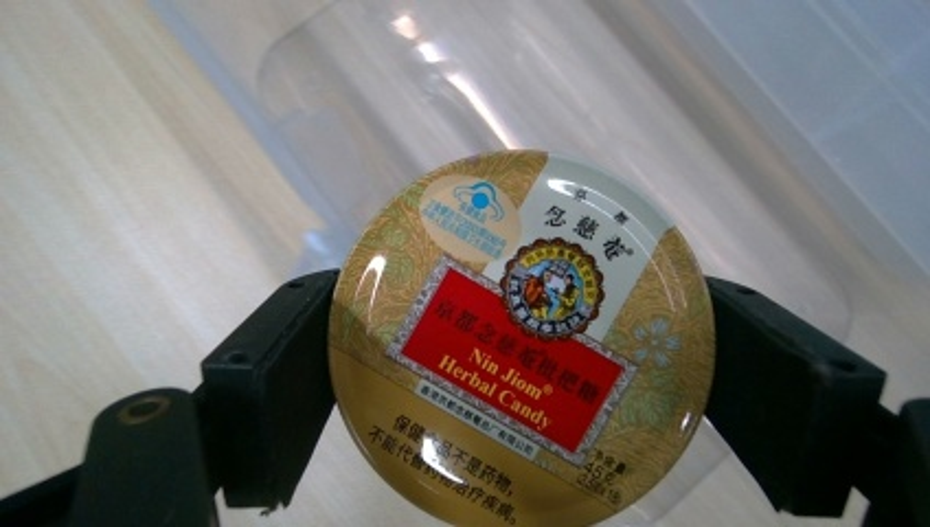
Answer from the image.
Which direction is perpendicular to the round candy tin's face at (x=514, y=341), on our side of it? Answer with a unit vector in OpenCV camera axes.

[-0.02, 0.00, -1.00]

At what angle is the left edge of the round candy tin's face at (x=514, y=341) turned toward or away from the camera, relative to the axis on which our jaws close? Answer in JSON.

{"direction": "away", "degrees": 1}

